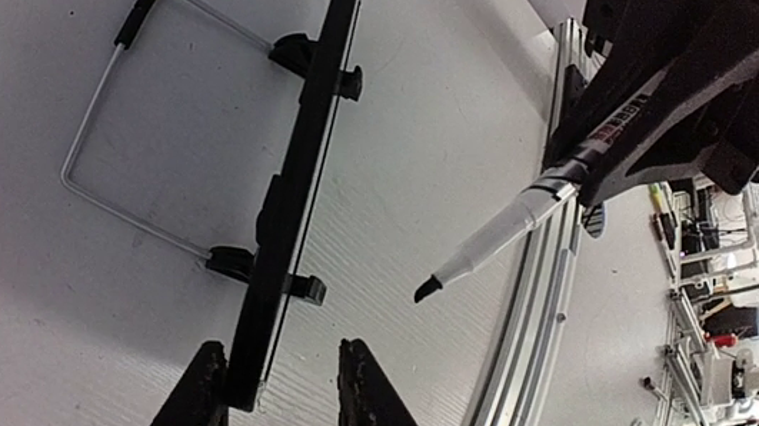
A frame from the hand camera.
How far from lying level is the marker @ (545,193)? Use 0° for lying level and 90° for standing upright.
29°

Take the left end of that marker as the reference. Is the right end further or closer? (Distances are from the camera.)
further

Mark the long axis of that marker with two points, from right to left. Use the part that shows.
(664,73) and (414,300)

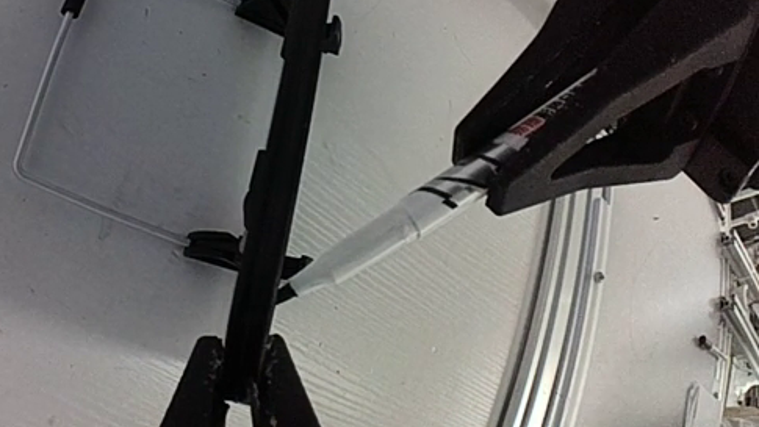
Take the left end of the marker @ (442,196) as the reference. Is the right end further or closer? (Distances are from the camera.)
further

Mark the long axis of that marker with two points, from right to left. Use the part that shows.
(595,73) and (279,304)

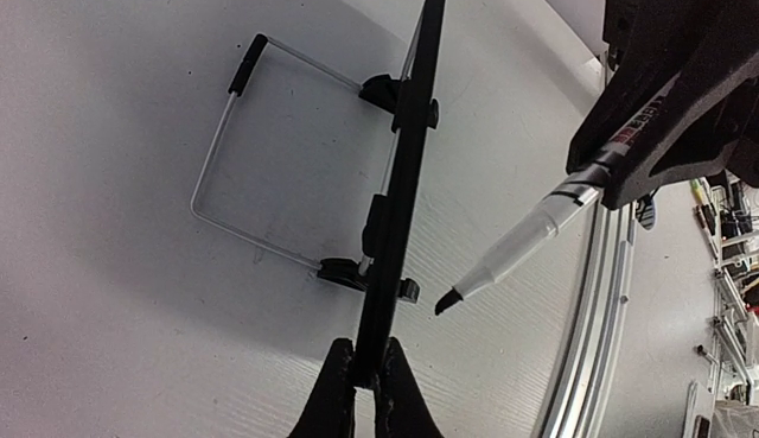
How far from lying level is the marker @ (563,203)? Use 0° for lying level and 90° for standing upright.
30°

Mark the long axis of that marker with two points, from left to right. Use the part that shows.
(436,314) and (677,77)

